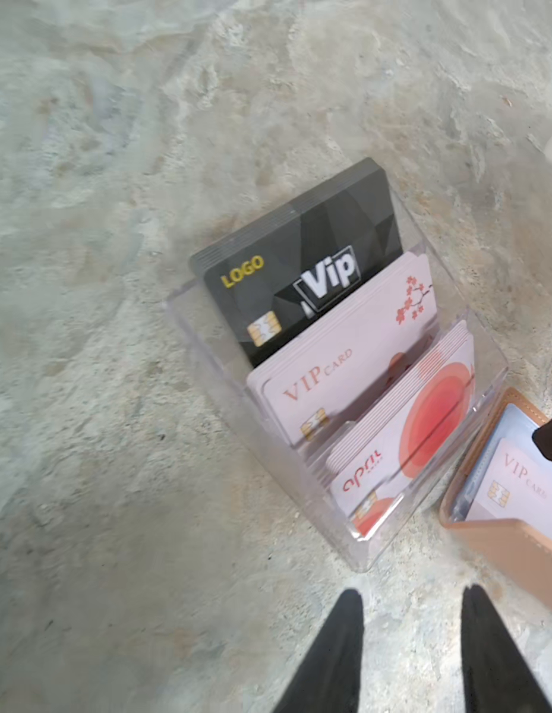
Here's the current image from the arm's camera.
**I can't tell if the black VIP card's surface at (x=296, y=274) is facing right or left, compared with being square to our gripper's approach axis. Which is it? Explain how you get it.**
Normal (right, down, forward): [0.41, 0.28, -0.87]
Fingers: [0.29, -0.42, 0.86]
Result: right

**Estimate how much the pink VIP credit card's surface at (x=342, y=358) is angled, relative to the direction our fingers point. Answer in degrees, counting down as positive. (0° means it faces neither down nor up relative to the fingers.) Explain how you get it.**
Normal (right, down, forward): [0.43, 0.23, -0.87]
Fingers: [0.29, -0.42, 0.86]
Result: -5

